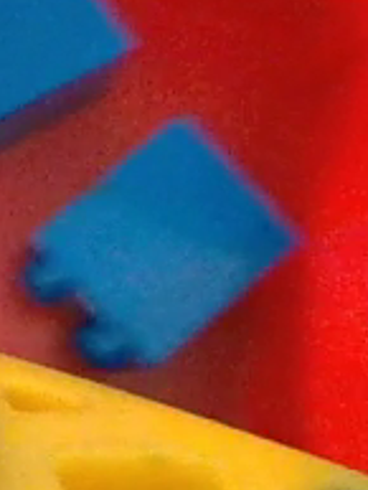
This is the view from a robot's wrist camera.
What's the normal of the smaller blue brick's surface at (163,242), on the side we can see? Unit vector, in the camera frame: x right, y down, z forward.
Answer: [0.26, -0.15, -0.95]
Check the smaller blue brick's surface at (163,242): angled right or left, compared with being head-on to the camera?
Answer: right
